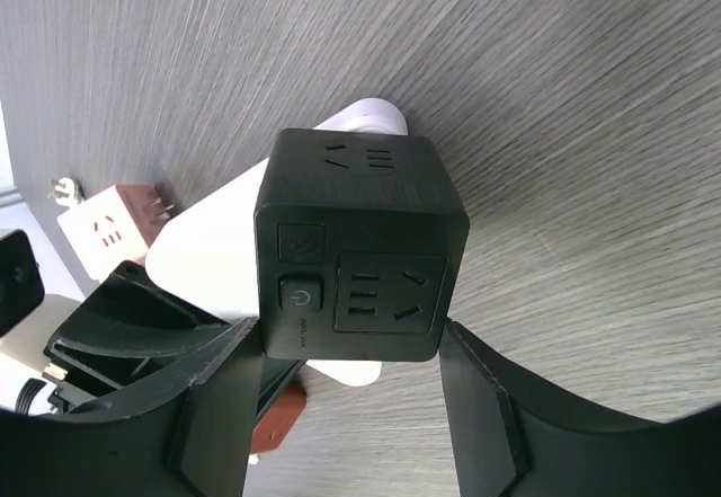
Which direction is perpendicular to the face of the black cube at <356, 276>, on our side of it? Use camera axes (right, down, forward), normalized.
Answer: x=0.00, y=0.51, z=-0.86
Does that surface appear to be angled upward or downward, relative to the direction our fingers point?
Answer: Up.
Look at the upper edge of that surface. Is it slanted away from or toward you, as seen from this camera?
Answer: Toward.
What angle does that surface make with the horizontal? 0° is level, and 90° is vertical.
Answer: 41 deg.
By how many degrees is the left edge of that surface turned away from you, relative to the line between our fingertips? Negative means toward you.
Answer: 0
